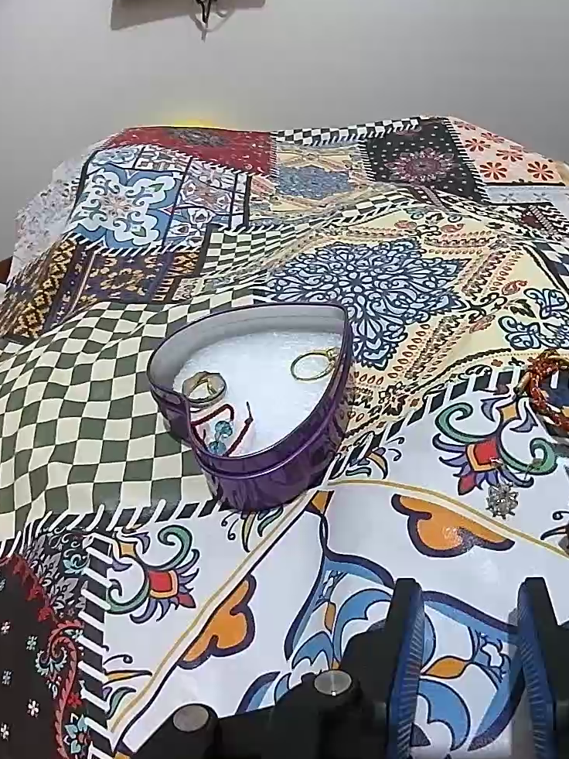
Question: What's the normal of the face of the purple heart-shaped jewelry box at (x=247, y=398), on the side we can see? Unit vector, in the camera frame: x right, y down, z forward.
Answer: [-0.15, -0.76, -0.63]

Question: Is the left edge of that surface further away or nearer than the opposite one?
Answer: further away

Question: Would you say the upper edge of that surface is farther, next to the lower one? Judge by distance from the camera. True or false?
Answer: true

